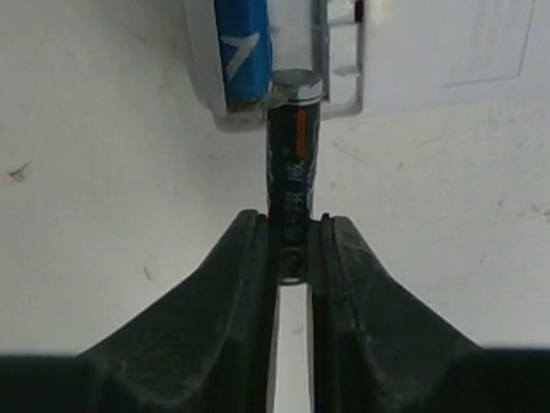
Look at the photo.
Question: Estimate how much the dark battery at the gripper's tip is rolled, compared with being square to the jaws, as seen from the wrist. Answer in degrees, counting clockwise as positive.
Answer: 2

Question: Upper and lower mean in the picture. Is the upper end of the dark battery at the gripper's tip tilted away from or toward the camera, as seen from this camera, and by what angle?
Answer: Toward the camera by 30 deg

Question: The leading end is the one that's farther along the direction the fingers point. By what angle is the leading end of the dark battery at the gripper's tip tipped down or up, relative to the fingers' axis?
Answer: Up by 66 deg

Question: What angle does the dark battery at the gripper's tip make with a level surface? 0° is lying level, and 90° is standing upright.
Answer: 15 deg

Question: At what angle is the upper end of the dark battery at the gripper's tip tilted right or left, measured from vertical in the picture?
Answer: Right by 2 deg

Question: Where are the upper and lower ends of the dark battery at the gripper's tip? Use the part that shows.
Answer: <294, 69> and <286, 283>

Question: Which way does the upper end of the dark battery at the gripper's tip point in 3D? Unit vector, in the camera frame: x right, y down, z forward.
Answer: (0.02, -0.85, -0.53)

